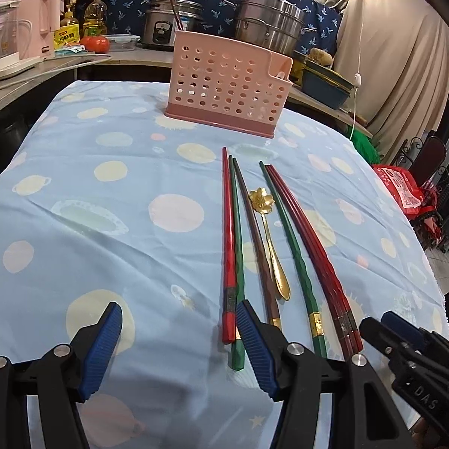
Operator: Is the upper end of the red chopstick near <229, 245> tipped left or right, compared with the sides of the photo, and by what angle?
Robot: 1 degree left
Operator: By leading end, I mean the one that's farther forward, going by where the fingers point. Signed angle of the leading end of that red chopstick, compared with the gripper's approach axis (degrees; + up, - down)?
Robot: 37
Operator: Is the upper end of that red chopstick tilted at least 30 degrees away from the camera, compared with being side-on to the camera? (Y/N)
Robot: Y
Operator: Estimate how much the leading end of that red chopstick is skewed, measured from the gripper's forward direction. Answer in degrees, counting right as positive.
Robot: 9
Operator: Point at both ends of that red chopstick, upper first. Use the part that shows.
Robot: <224, 147> and <228, 343>
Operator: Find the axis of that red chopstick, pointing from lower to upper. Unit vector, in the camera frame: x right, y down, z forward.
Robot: x=-0.01, y=-0.73, z=0.68
